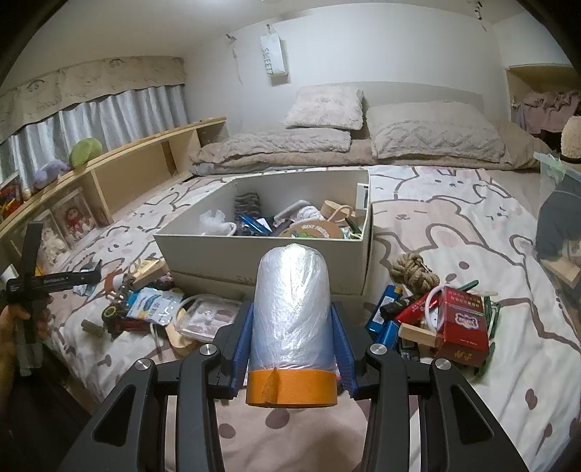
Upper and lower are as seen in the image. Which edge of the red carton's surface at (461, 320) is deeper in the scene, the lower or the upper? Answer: upper
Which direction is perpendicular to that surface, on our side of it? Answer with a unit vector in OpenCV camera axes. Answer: [-0.02, -0.88, -0.48]
